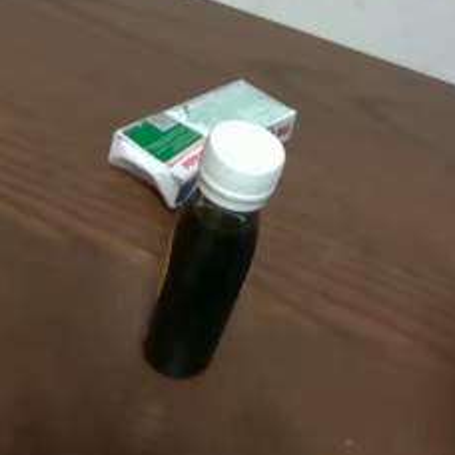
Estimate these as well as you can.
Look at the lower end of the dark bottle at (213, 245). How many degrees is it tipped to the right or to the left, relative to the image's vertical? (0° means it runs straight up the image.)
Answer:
19° left
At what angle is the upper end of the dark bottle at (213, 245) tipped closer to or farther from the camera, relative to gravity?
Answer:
7° farther
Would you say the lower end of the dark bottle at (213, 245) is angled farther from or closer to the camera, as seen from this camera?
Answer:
farther
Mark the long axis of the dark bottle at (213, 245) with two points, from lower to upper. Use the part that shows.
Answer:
(168, 375) and (254, 124)
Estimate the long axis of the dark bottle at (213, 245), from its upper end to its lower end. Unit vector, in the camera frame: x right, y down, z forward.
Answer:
(-0.28, 0.79, 0.55)
